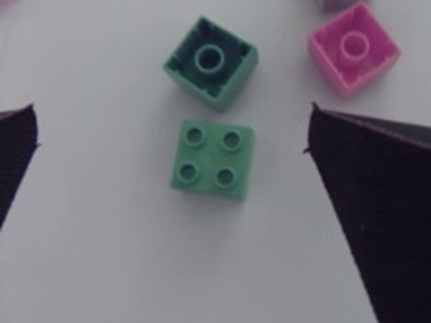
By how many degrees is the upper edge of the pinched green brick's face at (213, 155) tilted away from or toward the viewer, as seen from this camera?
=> 7° away
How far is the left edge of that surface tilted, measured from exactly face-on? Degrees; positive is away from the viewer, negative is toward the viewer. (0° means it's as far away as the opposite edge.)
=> 9
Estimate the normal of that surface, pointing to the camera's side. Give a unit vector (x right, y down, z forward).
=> x=-0.15, y=-0.10, z=-0.98
